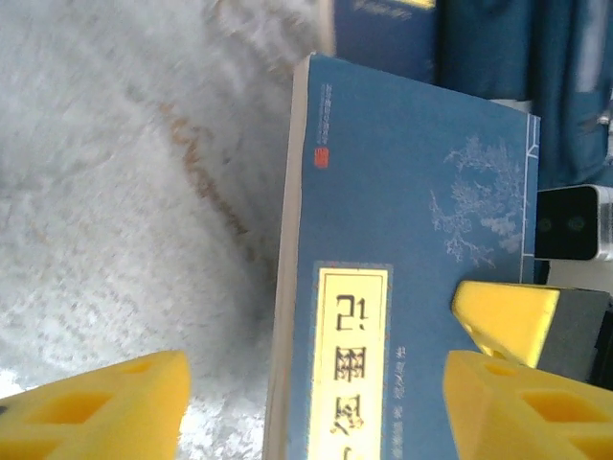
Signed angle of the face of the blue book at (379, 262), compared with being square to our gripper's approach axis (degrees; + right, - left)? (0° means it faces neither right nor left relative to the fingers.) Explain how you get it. Normal (right, down, forward): x=0.37, y=-0.01, z=-0.93
Fingers: x=0.02, y=-0.43, z=0.90
Result: 26
